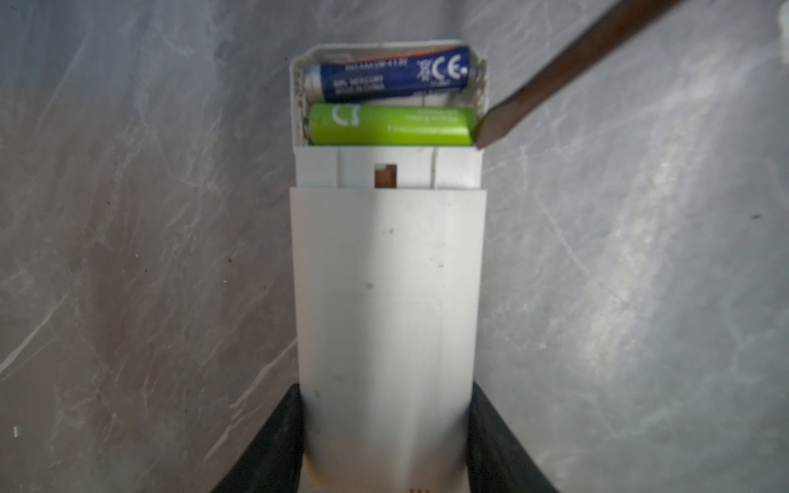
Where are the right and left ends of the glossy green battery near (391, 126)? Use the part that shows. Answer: (476, 125) and (308, 127)
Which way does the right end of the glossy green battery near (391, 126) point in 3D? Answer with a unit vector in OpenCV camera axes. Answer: [1.00, 0.01, -0.01]
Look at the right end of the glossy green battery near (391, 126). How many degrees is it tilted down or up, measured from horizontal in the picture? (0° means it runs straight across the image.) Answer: 1 degree up.
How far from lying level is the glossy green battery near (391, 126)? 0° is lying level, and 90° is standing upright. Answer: 13 degrees.
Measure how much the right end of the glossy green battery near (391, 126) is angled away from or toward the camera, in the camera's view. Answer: 1 degree toward the camera.
